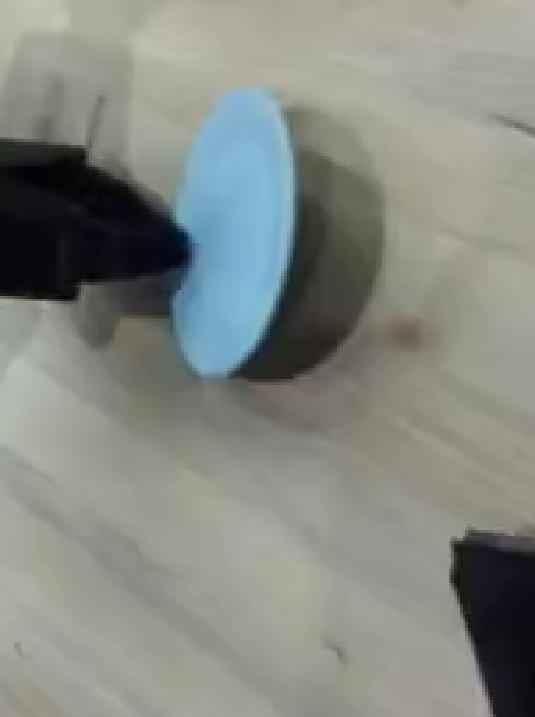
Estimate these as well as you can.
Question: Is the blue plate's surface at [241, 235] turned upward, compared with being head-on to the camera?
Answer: Yep.

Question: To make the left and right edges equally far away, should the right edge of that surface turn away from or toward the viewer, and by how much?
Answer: Turn it away from the viewer by 65 degrees.

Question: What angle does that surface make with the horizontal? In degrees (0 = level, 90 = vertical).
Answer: 29 degrees.

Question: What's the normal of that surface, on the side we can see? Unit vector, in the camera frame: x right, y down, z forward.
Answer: (-0.89, -0.11, -0.45)

